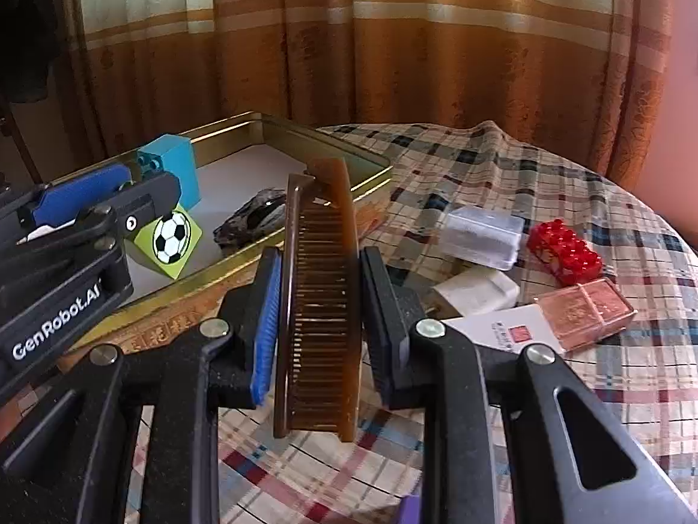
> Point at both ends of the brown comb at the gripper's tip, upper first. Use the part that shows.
319,158 and 319,441
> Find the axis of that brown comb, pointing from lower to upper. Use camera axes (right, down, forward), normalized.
[-0.05, -0.87, 0.49]
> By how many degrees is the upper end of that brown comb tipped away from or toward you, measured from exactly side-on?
Away from me by 28 degrees.
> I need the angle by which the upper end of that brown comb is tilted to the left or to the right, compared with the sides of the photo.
0 degrees.
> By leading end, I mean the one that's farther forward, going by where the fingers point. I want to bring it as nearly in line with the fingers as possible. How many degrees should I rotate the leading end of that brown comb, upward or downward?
Turn it downward by 30 degrees.
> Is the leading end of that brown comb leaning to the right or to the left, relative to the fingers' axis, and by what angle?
0 degrees.
